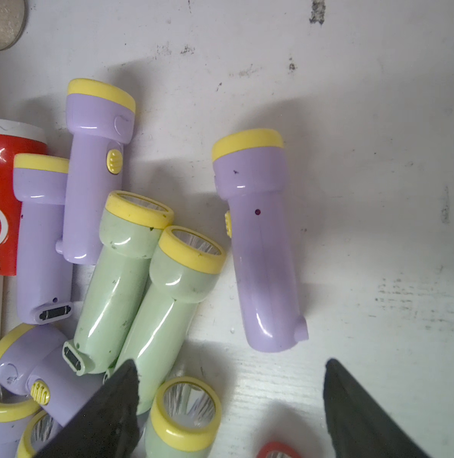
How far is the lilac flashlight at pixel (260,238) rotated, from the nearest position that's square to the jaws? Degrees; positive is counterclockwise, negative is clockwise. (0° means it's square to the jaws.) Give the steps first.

Ends: upper (243,131); lower (277,351)
Axis, lower to upper (right, down, forward): [-0.17, -0.99, -0.02]
Fingers: [0.02, -0.45, 0.89]
Result: 11

